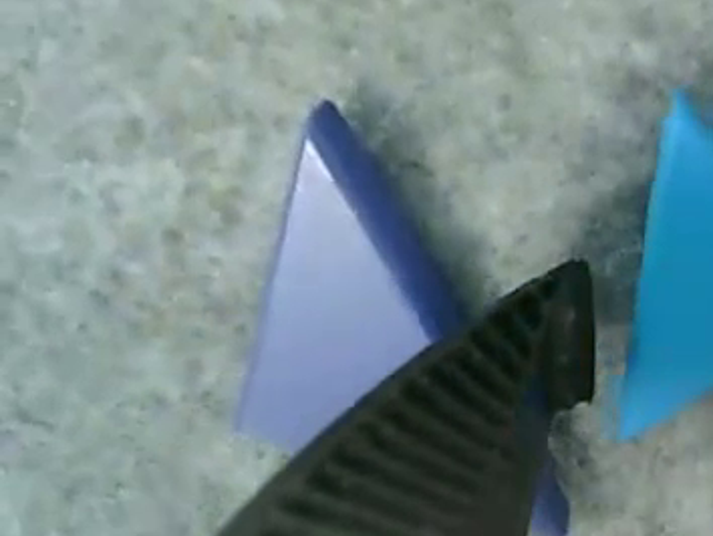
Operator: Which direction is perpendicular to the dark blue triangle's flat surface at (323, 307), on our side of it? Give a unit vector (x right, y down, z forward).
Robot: (-0.46, 0.40, -0.80)
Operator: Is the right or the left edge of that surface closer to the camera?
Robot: right
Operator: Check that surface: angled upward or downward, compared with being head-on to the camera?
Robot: down
